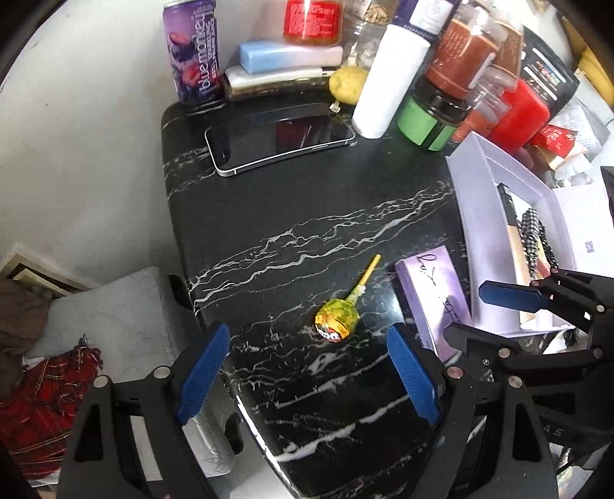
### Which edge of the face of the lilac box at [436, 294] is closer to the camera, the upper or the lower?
The lower edge

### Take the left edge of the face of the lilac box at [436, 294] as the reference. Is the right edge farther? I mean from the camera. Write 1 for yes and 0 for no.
1

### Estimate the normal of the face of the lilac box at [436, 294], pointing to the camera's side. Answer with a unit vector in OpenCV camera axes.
x=0.14, y=-0.36, z=-0.92

